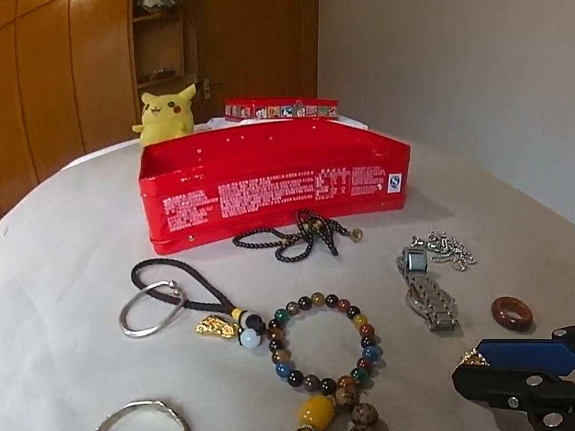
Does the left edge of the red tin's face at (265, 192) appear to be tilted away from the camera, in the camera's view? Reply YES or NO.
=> NO
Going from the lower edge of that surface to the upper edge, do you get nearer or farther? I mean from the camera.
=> nearer
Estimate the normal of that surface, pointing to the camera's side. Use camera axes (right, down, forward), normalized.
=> x=0.35, y=0.33, z=-0.88
